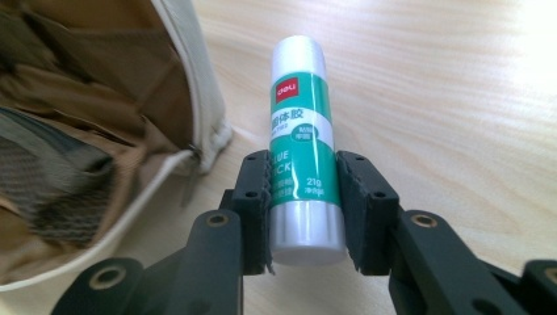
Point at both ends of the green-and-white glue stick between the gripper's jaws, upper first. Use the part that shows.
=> (293, 36) and (310, 265)
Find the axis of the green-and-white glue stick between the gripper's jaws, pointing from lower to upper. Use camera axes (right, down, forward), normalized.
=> (-0.02, -0.85, 0.53)
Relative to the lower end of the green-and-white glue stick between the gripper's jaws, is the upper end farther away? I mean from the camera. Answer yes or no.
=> Yes.
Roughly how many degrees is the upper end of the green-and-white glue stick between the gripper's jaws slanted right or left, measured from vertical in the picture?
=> Left by 4 degrees.
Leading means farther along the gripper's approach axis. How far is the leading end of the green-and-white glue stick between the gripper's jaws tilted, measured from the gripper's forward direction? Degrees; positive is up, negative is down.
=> 40
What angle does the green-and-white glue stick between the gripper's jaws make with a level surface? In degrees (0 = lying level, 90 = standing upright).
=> 2 degrees.
